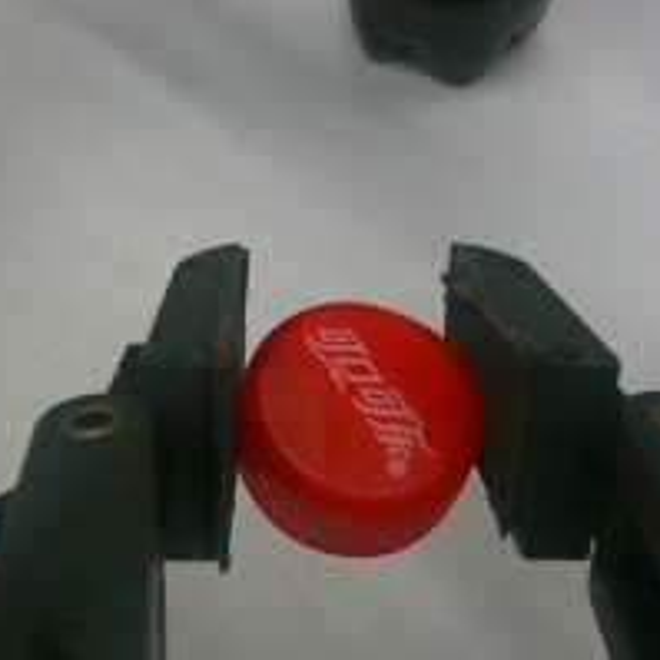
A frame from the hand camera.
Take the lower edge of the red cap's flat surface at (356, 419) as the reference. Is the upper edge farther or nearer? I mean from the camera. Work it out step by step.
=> Normal (right, down, forward): (0.10, -0.53, -0.84)
Result: farther
